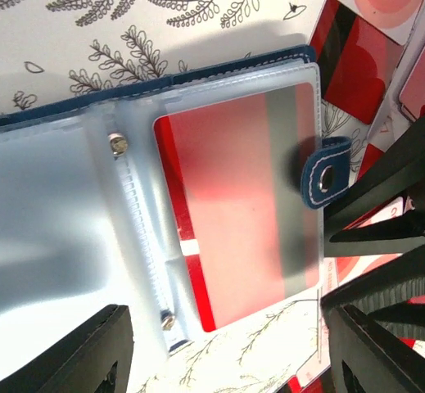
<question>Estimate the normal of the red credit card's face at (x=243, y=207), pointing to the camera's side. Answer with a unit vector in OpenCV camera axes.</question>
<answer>x=0.42, y=0.36, z=-0.83</answer>
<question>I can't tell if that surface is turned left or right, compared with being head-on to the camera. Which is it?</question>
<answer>Right.</answer>
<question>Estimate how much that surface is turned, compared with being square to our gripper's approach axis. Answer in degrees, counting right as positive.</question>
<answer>28</answer>
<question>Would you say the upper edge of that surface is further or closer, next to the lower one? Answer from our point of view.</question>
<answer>Closer.</answer>
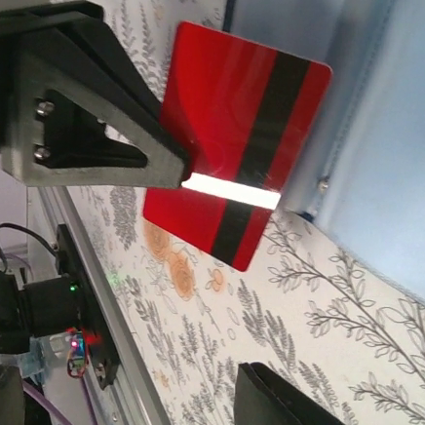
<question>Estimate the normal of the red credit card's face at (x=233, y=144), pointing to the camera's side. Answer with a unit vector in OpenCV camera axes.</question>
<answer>x=-0.43, y=0.42, z=-0.80</answer>
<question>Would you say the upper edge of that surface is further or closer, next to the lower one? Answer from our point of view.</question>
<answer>Closer.</answer>
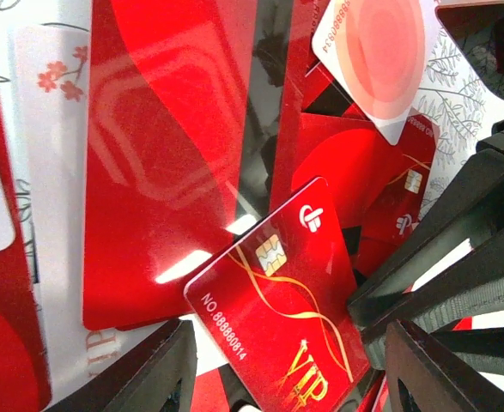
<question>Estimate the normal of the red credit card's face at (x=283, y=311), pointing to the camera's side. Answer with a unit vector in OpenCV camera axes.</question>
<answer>x=0.56, y=0.18, z=-0.81</answer>
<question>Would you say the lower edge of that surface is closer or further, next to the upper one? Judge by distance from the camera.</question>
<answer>Further.</answer>
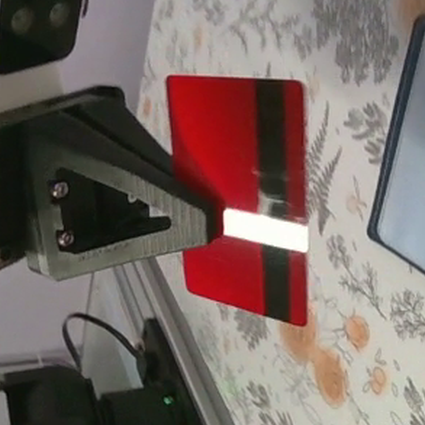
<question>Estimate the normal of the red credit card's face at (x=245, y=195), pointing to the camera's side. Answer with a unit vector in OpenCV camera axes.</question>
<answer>x=-0.58, y=0.32, z=-0.75</answer>
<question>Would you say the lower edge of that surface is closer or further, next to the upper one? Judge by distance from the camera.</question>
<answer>Further.</answer>
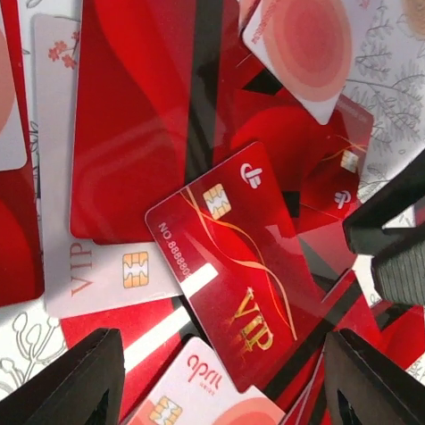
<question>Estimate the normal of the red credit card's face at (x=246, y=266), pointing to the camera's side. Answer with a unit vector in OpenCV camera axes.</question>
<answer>x=0.56, y=0.10, z=-0.83</answer>
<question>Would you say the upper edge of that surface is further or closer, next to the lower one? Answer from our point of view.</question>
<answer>Closer.</answer>
